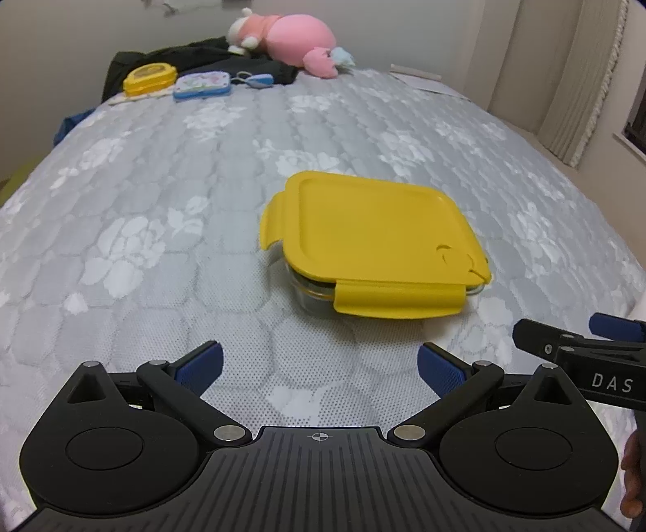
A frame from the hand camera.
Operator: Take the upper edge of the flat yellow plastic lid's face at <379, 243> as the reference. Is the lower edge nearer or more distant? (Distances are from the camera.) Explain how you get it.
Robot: Normal (right, down, forward): [0.18, -0.66, -0.73]
Result: Nearer
